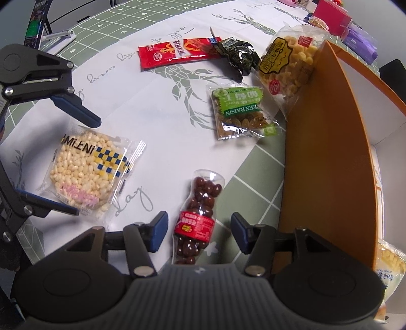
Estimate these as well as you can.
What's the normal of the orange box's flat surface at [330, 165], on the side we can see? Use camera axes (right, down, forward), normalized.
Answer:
x=-0.96, y=-0.27, z=0.00
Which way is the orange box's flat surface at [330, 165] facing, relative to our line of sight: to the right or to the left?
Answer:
Left.
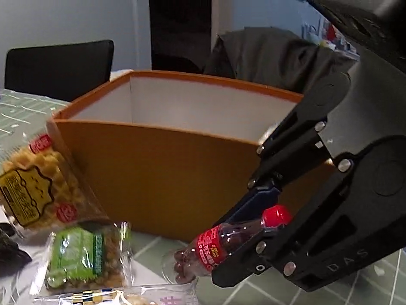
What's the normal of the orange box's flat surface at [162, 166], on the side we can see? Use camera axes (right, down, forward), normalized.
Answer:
x=-0.20, y=0.41, z=-0.89
